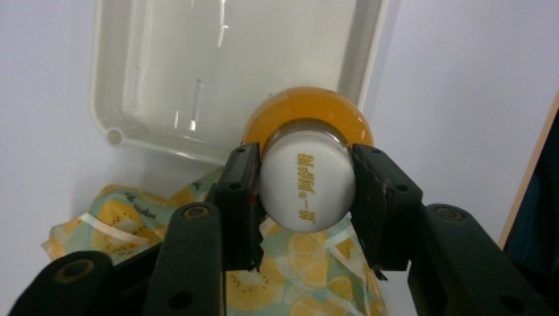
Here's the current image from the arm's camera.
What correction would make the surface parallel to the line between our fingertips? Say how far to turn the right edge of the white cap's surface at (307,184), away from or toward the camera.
Turn it away from the camera by 4 degrees
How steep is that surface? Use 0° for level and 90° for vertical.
1 degree
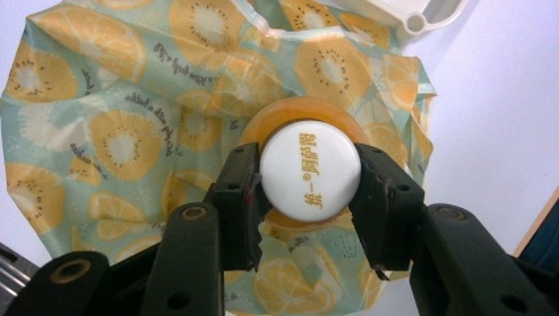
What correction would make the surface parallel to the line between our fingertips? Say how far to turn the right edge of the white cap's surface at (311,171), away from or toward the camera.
Turn it away from the camera by 3 degrees
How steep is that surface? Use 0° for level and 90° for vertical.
4 degrees
